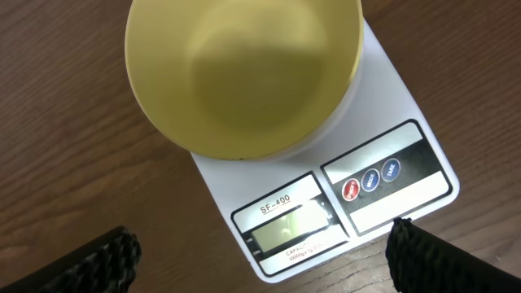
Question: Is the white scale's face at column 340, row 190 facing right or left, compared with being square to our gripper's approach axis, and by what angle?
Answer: Left by 9 degrees.

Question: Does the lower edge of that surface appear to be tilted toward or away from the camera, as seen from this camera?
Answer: Away from the camera.

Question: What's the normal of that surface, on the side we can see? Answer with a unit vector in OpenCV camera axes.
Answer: [-0.15, 0.08, -0.98]

